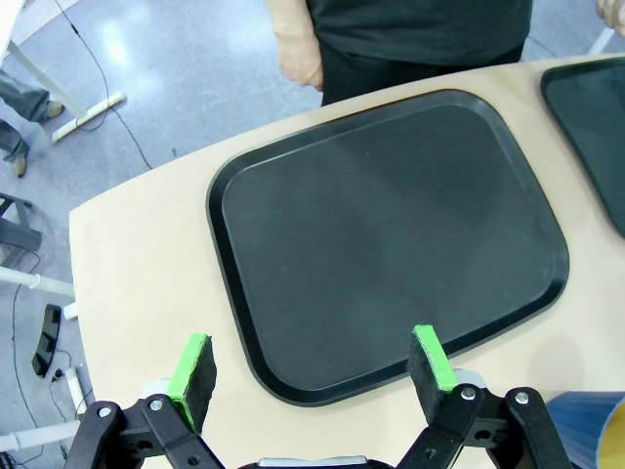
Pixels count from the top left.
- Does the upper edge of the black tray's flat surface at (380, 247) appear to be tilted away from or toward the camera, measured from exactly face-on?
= away
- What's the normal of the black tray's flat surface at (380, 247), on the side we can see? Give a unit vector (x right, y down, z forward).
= [-0.08, -0.28, -0.96]
